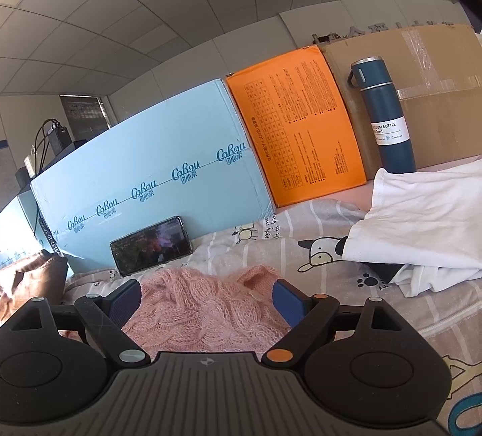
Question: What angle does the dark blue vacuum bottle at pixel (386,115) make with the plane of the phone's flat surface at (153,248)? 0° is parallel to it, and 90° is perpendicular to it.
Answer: 17 degrees

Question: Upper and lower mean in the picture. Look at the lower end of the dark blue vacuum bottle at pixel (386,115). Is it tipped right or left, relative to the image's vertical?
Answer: right

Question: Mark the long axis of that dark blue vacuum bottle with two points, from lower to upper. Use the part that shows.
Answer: (402,174) and (362,59)

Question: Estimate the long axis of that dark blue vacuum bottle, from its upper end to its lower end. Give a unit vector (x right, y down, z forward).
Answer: (0.38, 0.89, 0.27)

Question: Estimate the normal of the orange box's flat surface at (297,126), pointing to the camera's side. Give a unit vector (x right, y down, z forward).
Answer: (-0.26, 0.37, -0.89)

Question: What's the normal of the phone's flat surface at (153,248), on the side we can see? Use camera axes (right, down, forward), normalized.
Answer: (-0.05, -0.01, -1.00)

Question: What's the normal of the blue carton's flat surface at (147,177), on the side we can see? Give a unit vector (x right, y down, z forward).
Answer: (0.07, 0.27, -0.96)

